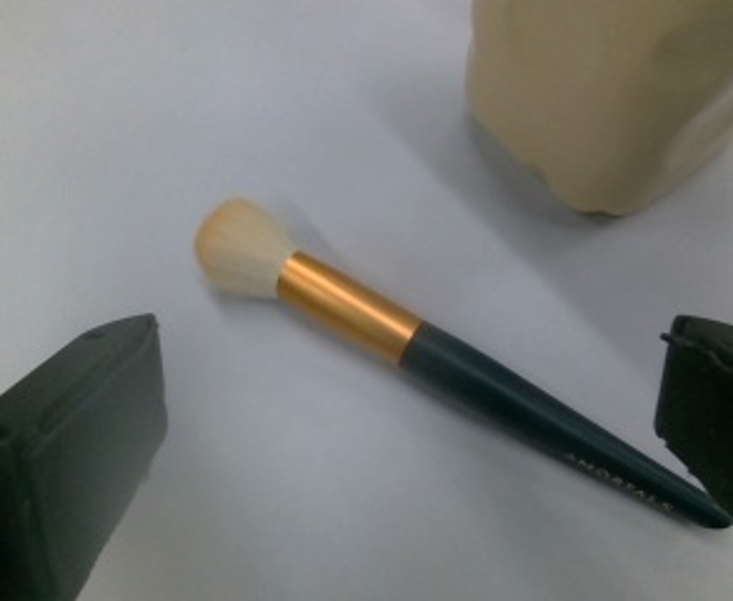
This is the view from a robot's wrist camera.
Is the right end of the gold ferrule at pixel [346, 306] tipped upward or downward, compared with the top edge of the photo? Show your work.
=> Ends: right [408, 343]; left [283, 269]
Result: downward
